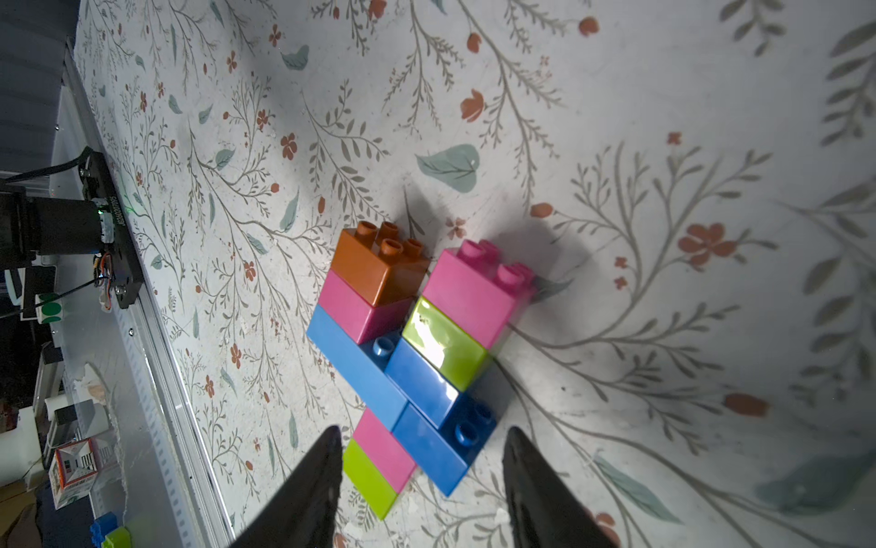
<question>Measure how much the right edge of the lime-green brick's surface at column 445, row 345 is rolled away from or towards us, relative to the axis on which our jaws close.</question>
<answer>towards by 32°</answer>
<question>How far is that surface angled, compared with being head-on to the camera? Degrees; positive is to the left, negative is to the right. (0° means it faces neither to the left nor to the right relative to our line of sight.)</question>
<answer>30</answer>
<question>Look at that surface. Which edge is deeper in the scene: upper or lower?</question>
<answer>lower</answer>
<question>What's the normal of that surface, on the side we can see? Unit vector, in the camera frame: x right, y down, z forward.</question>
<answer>[-0.50, 0.08, -0.86]</answer>
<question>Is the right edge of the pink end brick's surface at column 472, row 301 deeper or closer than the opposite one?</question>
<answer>closer</answer>
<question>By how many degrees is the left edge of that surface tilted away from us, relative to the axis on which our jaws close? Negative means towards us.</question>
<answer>33</answer>
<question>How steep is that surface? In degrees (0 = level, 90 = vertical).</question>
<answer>2°</answer>
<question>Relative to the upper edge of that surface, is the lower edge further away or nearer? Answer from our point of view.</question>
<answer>further away</answer>
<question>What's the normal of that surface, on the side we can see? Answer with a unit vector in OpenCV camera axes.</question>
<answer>[-0.51, 0.09, -0.85]</answer>
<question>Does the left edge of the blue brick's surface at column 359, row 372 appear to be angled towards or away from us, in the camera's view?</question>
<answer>away</answer>
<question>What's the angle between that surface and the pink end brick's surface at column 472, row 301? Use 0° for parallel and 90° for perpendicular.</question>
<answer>3°</answer>
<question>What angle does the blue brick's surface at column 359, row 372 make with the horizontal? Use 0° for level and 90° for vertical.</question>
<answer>1°</answer>
